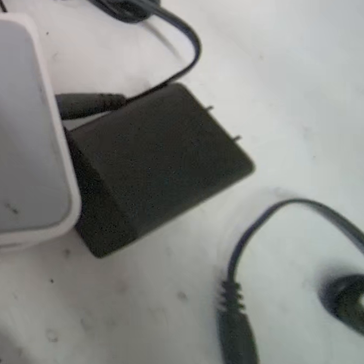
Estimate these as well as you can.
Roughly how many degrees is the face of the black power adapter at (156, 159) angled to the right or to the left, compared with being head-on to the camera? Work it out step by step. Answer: Normal (right, down, forward): x=0.59, y=-0.35, z=-0.73
Result: right by 37°
